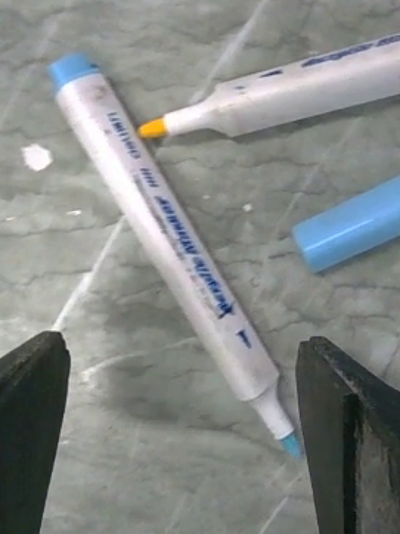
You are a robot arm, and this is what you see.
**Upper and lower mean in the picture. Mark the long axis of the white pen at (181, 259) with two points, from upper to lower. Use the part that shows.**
(61, 58) and (298, 456)

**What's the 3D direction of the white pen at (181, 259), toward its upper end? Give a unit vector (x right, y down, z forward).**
x=-0.51, y=-0.86, z=-0.09

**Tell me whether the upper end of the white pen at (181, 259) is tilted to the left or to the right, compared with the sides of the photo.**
Left

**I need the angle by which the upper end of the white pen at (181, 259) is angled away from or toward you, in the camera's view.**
Toward by 4°

